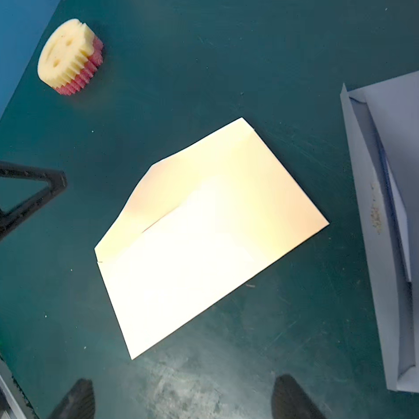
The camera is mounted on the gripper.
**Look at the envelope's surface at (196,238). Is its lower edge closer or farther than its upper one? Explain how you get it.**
Normal (right, down, forward): [-0.39, -0.31, -0.87]
Result: Closer

